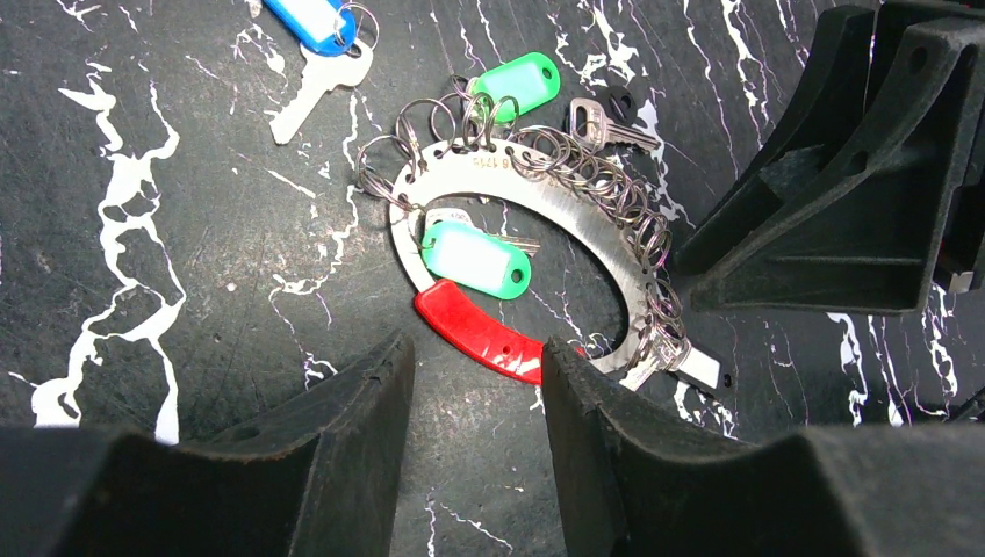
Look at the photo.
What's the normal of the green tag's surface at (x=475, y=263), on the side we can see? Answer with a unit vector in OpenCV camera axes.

[0.45, -0.11, -0.89]

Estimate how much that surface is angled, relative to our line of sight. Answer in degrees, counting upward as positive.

8

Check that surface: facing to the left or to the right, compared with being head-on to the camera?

Right.

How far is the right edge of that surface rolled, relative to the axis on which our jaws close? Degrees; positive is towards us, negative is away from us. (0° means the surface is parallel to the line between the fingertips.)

-25

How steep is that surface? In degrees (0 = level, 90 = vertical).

1 deg.

